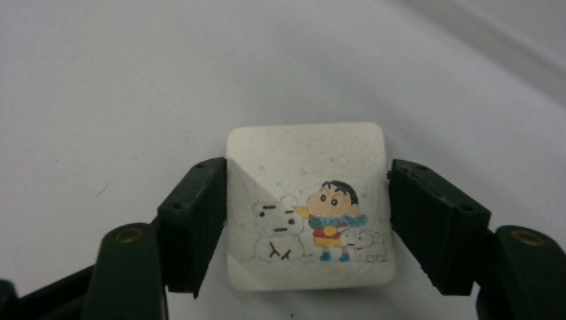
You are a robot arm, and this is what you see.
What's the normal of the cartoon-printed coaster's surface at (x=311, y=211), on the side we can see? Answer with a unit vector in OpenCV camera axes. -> x=-0.01, y=-0.23, z=-0.97
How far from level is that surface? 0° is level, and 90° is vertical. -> 3°.
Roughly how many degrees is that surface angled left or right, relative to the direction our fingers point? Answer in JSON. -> {"direction": "left", "degrees": 1}
